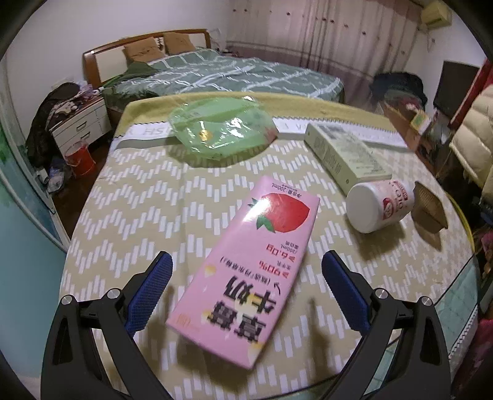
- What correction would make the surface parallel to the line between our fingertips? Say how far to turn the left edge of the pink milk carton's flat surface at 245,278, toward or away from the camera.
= Turn it 4° away from the camera
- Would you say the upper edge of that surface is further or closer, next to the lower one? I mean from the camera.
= Further
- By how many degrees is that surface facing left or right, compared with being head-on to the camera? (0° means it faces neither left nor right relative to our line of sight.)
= 5° right
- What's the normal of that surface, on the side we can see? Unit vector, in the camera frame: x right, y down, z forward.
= (0.08, -0.63, -0.77)
